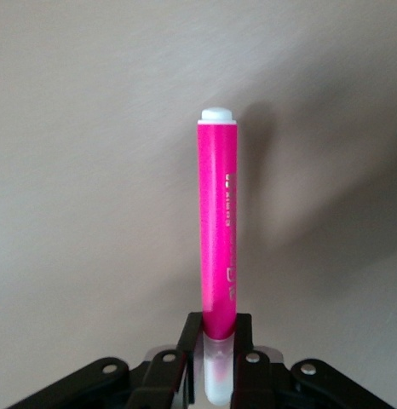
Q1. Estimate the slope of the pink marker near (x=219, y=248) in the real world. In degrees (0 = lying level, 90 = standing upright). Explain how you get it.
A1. Ends: lower (x=219, y=404); upper (x=218, y=107)
Axis, upper to lower (right, down, forward): x=0.02, y=0.98, z=0.21
Up: x=-0.21, y=0.32, z=-0.92
Result: 7 degrees

